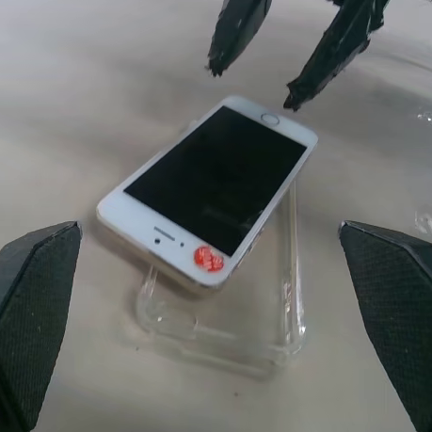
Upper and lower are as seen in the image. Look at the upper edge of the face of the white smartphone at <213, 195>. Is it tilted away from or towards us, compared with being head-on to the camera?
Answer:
Away.
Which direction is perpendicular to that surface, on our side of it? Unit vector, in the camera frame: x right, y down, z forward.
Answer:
(0.20, -0.64, -0.74)
